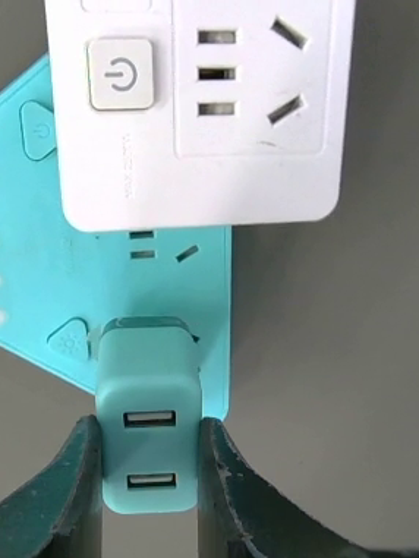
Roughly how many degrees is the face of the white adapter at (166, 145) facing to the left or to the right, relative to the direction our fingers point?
8° right

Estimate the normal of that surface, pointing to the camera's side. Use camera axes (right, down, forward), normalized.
(0.20, 0.28, -0.94)

